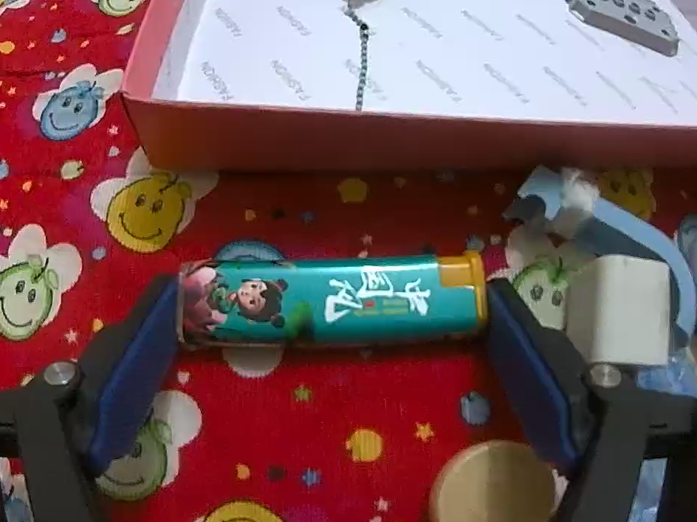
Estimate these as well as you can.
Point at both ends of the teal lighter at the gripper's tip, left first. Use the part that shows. (178, 302) and (485, 295)
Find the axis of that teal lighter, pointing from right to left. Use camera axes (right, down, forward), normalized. (-1.00, 0.03, -0.05)
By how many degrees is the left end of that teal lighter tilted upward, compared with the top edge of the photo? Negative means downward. -1
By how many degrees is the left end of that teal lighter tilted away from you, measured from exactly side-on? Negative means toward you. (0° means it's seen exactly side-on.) -1
